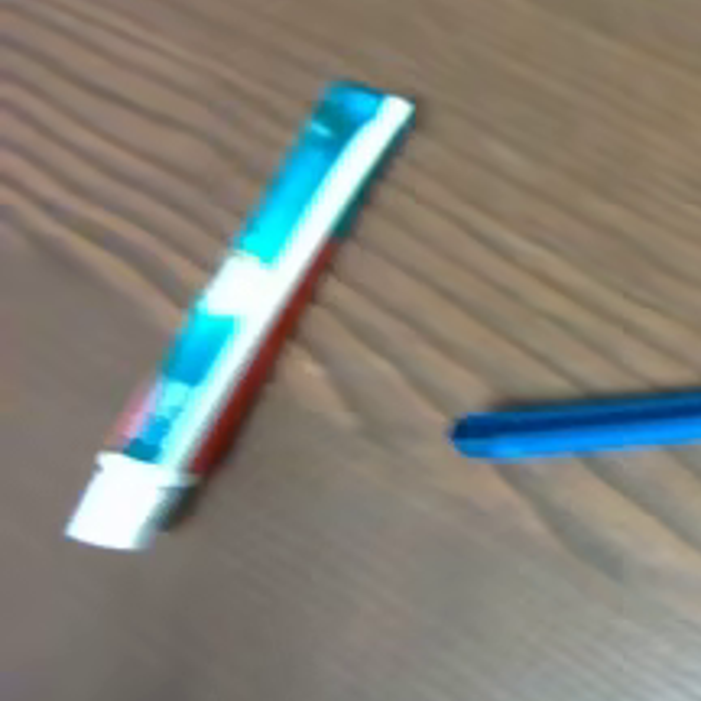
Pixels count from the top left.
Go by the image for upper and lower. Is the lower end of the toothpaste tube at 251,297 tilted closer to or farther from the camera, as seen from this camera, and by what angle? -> 1 degree closer
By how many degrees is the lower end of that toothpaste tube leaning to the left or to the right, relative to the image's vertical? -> 30 degrees left
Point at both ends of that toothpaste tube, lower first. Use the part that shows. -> 104,546 and 374,85
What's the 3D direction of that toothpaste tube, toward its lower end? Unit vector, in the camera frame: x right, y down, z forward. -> [-0.39, 0.92, 0.00]
